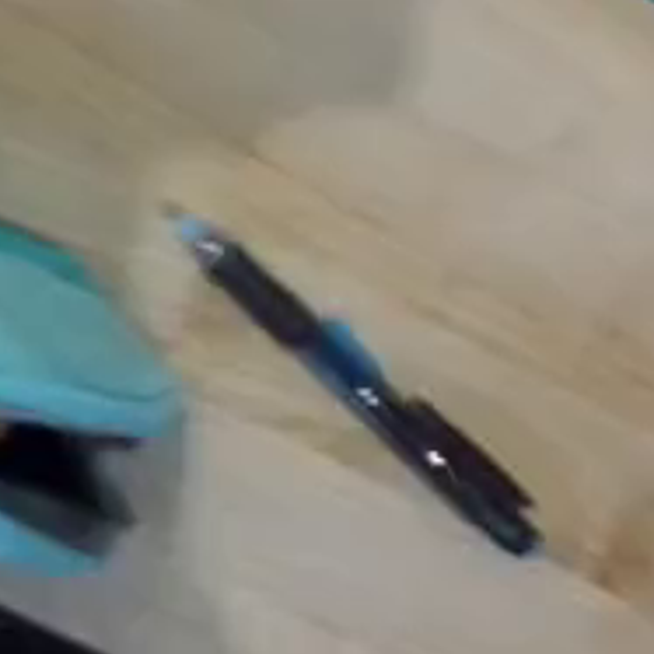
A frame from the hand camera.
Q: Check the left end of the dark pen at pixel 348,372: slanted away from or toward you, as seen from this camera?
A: toward
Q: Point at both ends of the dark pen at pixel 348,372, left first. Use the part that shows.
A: 170,211 and 538,545
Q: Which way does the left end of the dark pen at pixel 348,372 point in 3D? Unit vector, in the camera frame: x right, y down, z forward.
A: x=-0.67, y=-0.65, z=-0.35
